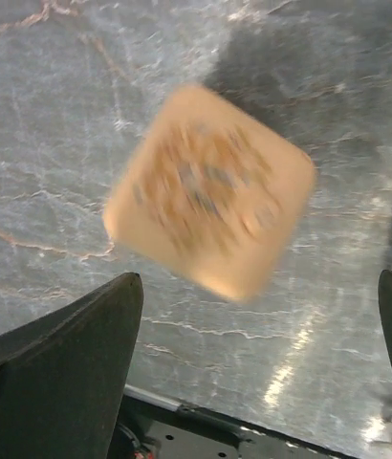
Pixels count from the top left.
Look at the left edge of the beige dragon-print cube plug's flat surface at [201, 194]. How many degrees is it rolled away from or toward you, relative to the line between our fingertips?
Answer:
toward me by 7°
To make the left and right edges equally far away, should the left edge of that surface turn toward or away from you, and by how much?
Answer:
turn it toward me by 1°
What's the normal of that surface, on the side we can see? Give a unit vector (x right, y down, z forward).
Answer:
[-0.04, 0.03, -1.00]
